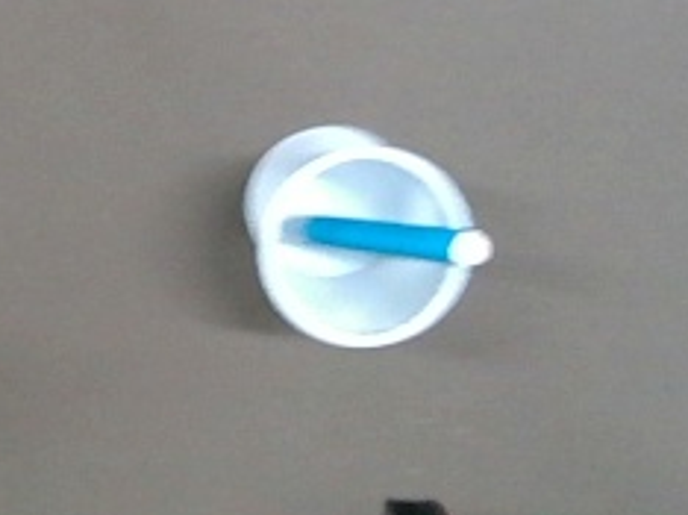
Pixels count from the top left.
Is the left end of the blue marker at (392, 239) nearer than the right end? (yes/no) No
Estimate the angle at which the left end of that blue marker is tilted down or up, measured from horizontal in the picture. 7° up
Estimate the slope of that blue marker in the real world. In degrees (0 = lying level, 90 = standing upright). 45°
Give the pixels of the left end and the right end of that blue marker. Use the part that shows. (295, 227) and (492, 251)
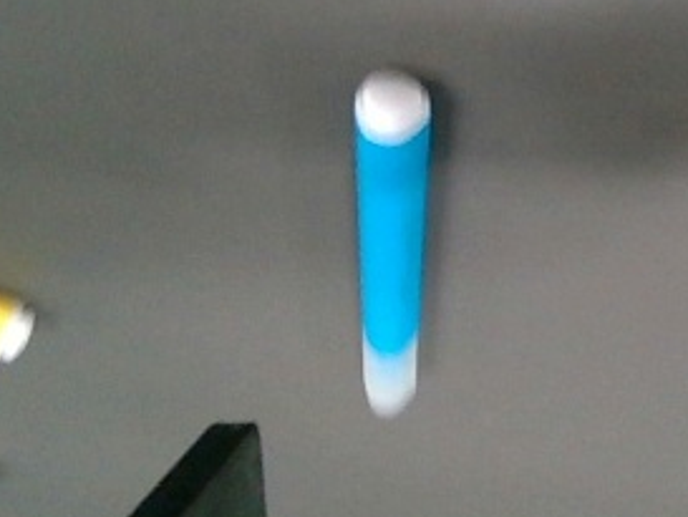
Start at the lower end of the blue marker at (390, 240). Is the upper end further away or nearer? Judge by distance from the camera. Nearer
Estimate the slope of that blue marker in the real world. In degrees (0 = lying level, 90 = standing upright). 1°
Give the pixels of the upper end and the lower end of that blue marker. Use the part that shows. (393, 71) and (387, 415)
